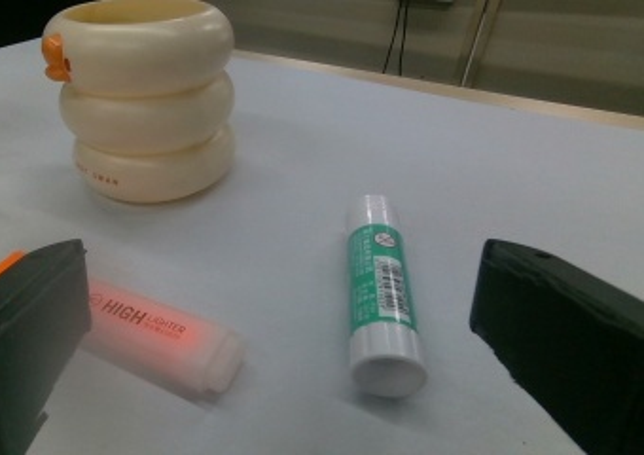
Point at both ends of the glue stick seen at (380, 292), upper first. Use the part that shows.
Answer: (372, 195) and (389, 396)
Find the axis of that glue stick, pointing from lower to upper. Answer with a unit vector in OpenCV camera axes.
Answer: x=0.04, y=-0.62, z=0.78
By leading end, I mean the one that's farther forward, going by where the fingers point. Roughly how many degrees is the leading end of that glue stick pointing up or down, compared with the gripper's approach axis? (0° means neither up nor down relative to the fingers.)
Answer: Up by 22°.
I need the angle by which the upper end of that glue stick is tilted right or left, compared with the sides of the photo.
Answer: Left by 5°.
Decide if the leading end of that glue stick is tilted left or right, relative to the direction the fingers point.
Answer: Right.
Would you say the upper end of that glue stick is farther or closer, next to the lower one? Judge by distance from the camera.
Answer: Farther.
